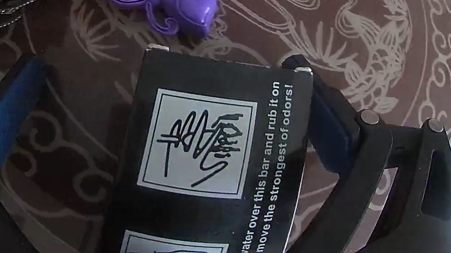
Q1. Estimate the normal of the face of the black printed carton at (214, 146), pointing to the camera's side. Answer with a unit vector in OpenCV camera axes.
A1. (0.21, -0.02, -0.98)

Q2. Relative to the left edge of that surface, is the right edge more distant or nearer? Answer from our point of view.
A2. More distant.

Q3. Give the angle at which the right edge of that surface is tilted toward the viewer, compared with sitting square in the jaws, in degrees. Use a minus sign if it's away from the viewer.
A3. 0

